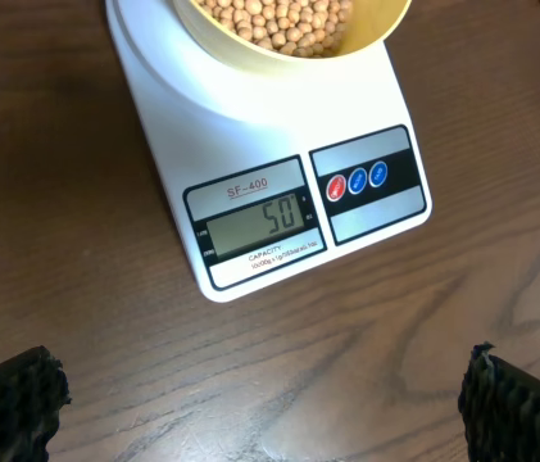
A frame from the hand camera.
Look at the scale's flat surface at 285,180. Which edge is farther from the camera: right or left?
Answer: right
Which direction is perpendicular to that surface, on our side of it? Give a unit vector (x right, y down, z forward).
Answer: (0.32, 0.00, -0.95)
